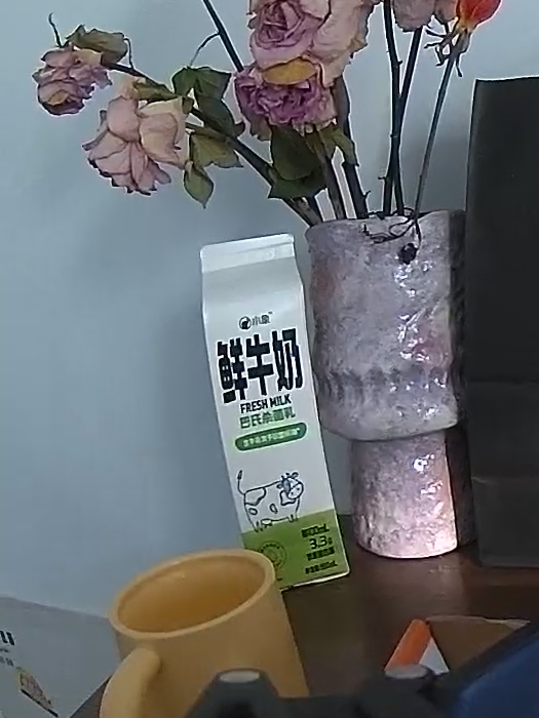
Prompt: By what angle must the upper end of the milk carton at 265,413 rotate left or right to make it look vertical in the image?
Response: Turn it 10° right.

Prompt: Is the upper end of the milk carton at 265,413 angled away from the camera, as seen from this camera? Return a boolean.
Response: False

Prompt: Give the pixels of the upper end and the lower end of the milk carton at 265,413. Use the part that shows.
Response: 243,238 and 305,586

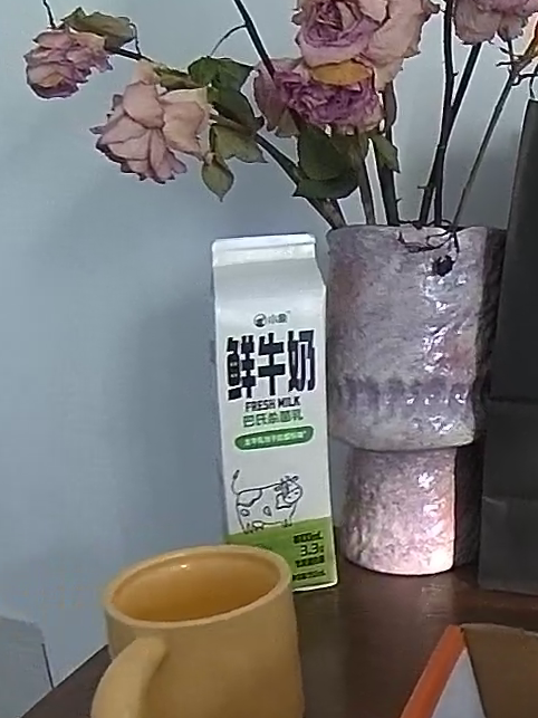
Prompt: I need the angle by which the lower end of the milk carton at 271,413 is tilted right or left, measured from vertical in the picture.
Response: 3° right.

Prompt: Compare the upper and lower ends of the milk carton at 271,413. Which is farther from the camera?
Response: Lower.

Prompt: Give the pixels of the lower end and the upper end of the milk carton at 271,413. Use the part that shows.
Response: 288,592 and 268,235

